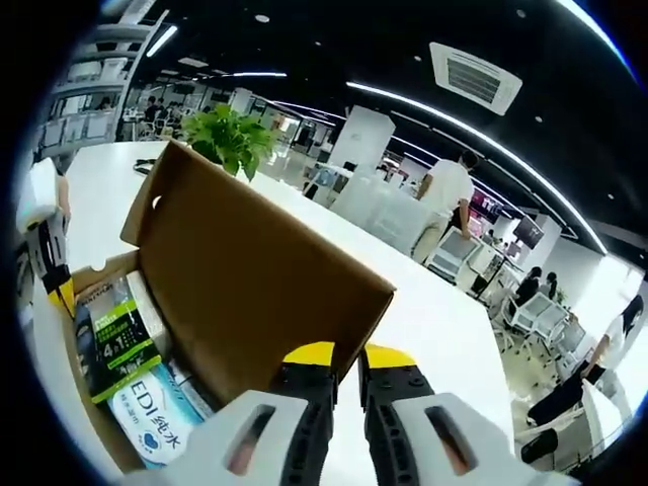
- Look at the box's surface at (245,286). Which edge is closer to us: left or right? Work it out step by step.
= Normal (right, down, forward): [-0.34, -0.14, -0.93]
Result: right
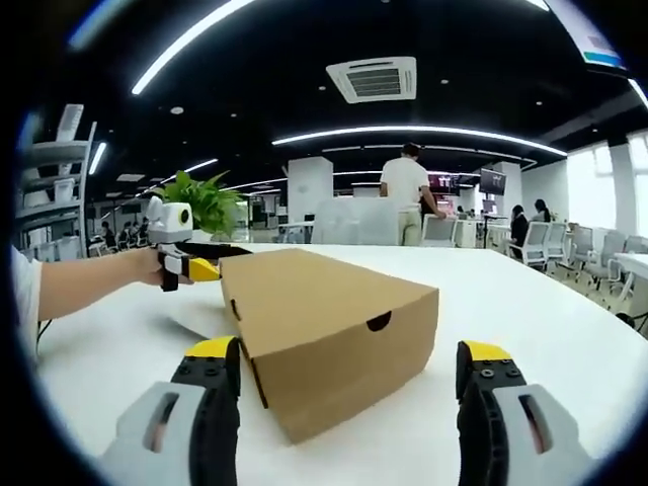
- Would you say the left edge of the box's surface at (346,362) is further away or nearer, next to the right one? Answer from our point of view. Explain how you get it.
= Normal (right, down, forward): [0.50, 0.08, -0.86]
Result: nearer
